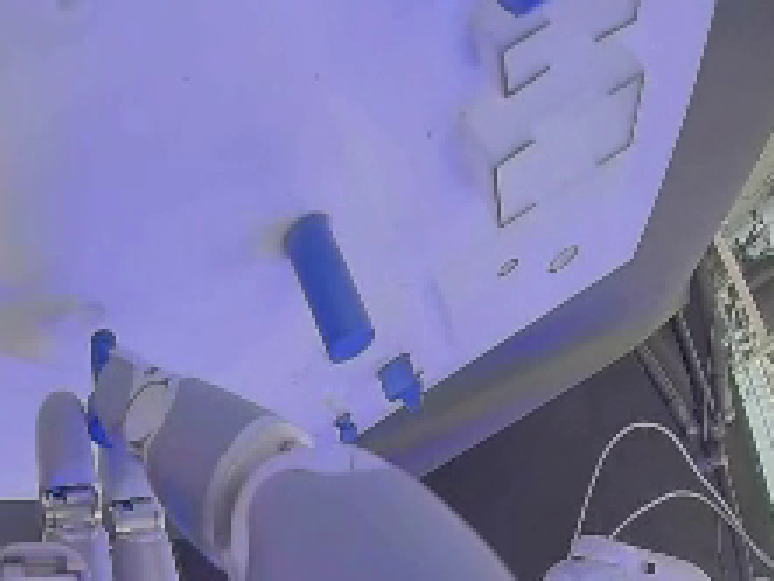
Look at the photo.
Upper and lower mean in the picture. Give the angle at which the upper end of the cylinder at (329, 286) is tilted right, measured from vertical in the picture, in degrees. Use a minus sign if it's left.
-25
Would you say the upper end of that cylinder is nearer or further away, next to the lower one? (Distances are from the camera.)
further away
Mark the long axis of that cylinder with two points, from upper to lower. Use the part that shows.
(298, 220) and (358, 351)
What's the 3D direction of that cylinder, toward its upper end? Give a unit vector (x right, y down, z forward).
(-0.45, -0.75, 0.49)
